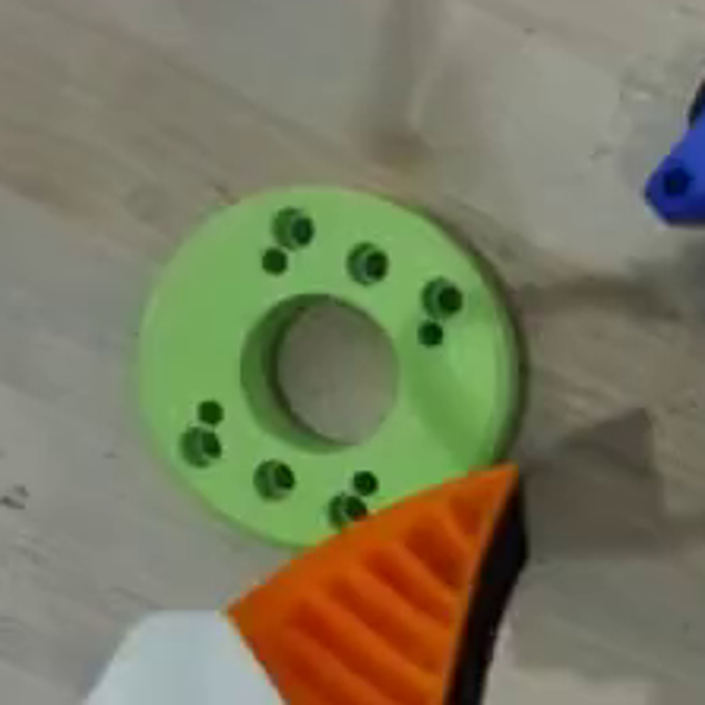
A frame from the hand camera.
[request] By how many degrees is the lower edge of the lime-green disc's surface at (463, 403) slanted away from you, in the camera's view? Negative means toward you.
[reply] 4
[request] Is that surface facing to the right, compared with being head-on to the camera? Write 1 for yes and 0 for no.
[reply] 0
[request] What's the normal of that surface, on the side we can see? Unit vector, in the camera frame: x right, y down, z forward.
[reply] x=-0.33, y=0.02, z=-0.94
